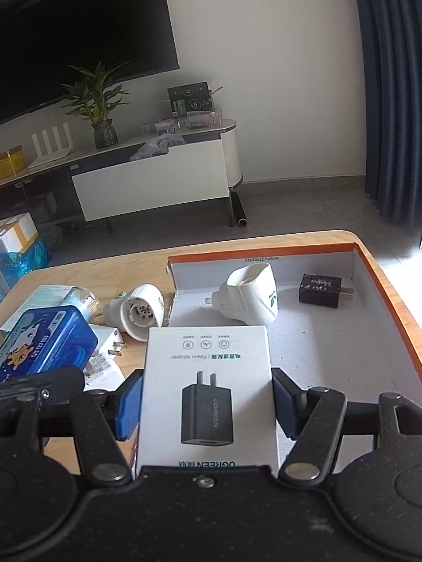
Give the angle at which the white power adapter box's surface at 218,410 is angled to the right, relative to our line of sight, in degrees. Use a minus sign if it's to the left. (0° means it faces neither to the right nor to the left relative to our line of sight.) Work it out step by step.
Normal (right, down, forward): [-0.02, -0.75, -0.66]
Result: 0
